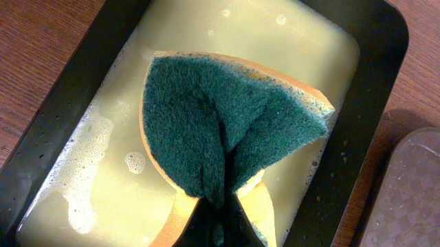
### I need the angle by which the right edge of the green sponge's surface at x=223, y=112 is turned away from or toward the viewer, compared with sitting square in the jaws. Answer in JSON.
{"direction": "toward", "degrees": 3}

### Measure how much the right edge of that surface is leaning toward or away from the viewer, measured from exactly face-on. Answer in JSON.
{"direction": "toward", "degrees": 2}

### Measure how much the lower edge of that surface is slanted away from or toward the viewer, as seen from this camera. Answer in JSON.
{"direction": "toward", "degrees": 4}

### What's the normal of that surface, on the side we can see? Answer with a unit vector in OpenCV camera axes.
[-0.05, -0.01, -1.00]

